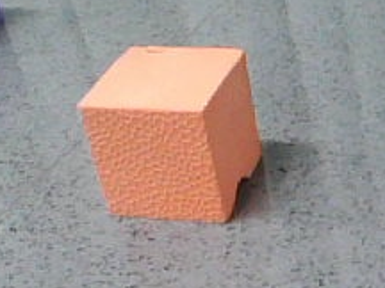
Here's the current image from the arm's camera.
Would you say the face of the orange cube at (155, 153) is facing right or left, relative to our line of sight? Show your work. Normal (right, down, forward): (-0.35, 0.53, -0.78)
Result: Left.
